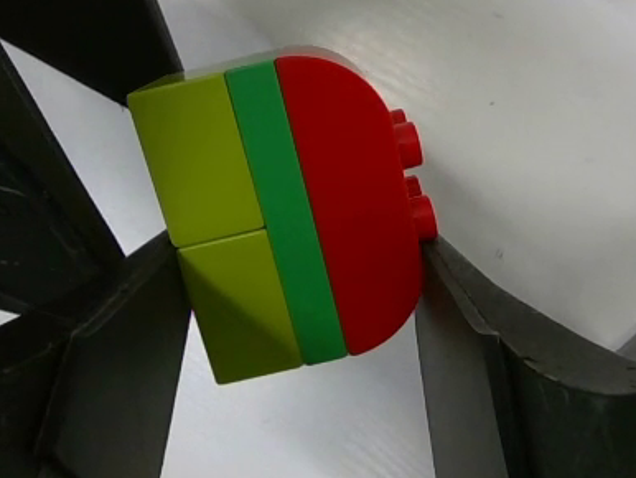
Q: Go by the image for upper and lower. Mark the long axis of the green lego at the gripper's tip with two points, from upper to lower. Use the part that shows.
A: (247,65) and (329,361)
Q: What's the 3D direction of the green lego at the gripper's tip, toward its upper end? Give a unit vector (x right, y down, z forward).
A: [-0.25, -0.92, -0.30]
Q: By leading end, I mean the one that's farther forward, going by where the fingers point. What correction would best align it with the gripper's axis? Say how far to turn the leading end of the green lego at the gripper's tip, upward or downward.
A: turn it down by 52°
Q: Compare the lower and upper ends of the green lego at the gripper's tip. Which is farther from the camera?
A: lower
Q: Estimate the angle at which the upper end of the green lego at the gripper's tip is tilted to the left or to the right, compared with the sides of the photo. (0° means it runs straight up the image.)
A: left by 16°
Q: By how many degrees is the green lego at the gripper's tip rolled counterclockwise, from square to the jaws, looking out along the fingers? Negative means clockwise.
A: 18
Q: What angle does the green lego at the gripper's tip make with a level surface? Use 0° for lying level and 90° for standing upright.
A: 13°
